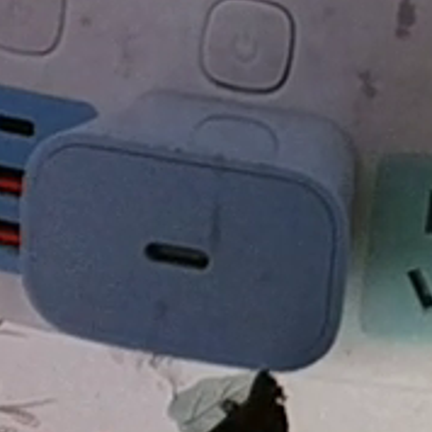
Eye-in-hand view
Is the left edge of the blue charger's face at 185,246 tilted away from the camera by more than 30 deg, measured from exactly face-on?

no

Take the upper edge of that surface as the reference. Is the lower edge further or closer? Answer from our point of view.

further

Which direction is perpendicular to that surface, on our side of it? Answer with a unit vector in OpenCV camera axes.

x=-0.21, y=0.23, z=-0.95

